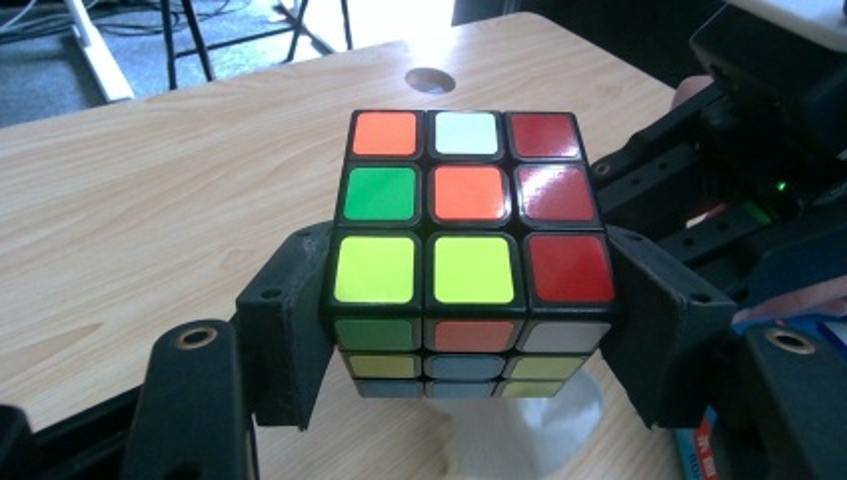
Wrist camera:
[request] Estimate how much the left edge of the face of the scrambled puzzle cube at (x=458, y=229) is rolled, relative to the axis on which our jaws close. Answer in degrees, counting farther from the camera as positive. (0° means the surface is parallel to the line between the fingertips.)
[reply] -1
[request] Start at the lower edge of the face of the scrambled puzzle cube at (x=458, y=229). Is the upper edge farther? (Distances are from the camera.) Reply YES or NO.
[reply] YES
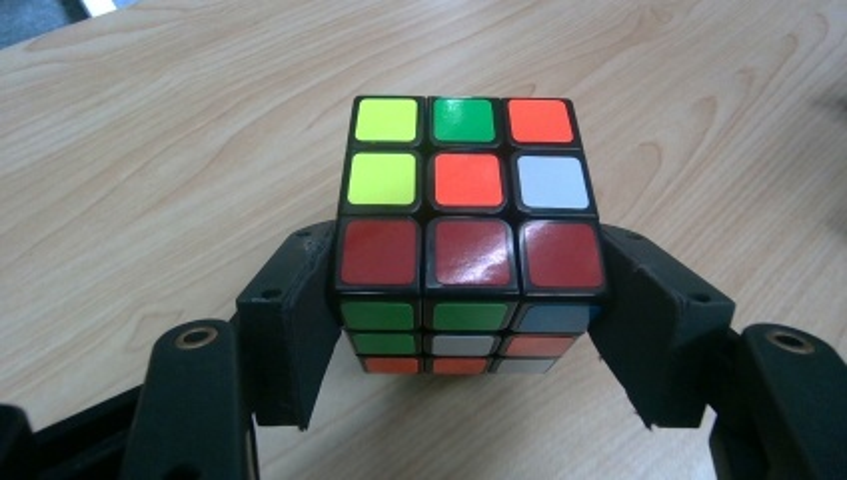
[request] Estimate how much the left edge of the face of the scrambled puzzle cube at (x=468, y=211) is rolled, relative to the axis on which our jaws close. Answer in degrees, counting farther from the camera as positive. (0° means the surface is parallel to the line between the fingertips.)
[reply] 0
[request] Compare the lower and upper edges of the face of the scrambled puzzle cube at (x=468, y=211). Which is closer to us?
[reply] lower
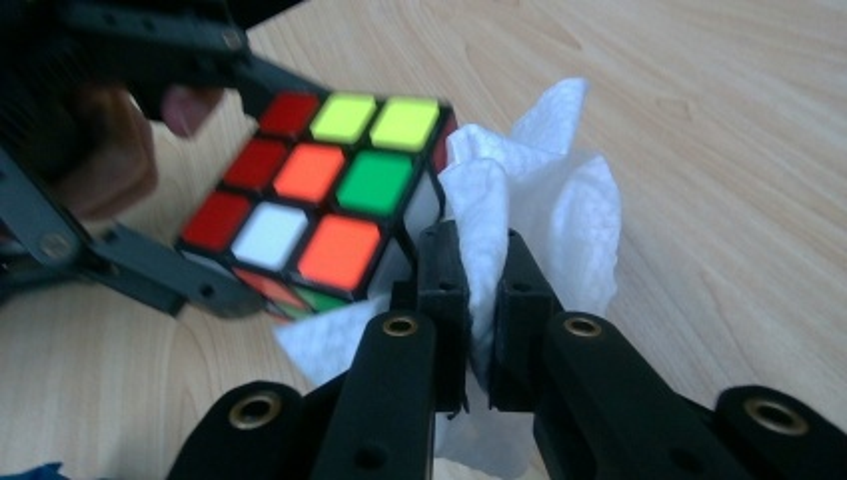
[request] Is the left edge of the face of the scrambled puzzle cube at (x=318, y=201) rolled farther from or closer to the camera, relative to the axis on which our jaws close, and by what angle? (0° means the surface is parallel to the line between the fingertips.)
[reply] 11 degrees farther
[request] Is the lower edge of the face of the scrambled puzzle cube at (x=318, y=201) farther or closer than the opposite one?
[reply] closer
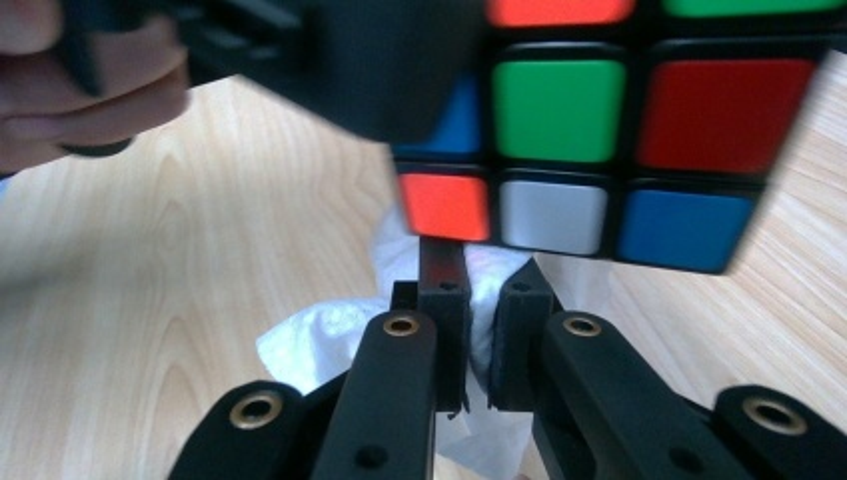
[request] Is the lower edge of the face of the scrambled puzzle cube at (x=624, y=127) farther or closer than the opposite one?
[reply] farther
